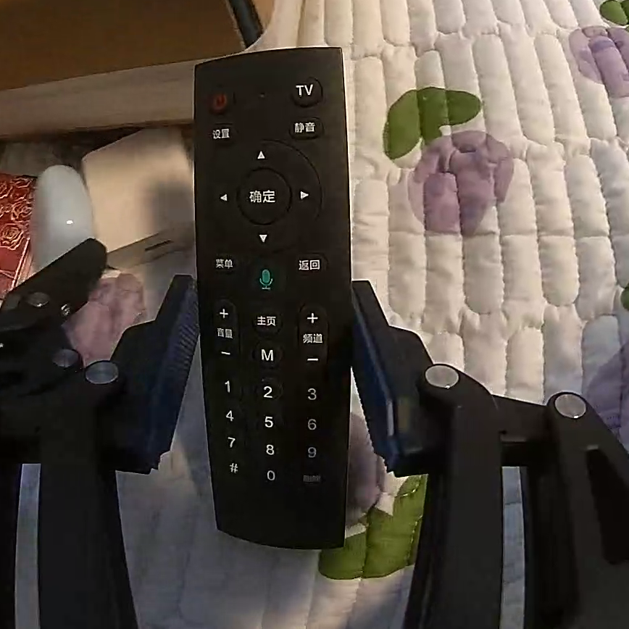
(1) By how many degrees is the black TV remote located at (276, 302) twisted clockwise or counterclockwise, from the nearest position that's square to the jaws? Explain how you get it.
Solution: Ends: upper (269, 49); lower (283, 550)
Axis, lower to upper (right, down, forward): [-0.02, -0.98, -0.21]
Fingers: [-0.09, -0.54, 0.84]
Result: counterclockwise by 2°
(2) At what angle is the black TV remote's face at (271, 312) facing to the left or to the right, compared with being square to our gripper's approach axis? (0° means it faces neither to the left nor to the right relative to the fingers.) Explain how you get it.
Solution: Normal (right, down, forward): [-0.14, 0.21, -0.97]
Fingers: [-0.09, -0.54, 0.84]
Result: to the left by 14°
